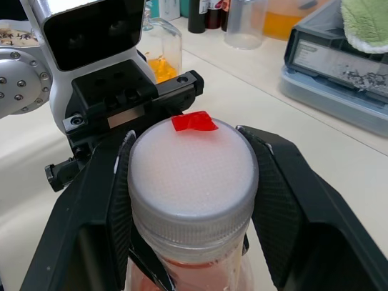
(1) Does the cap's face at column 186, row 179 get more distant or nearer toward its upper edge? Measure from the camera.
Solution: More distant.
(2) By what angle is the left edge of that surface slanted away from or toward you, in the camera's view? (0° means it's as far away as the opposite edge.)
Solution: 0°.
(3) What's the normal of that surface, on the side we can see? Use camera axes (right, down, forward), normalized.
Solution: x=0.02, y=-0.65, z=-0.76
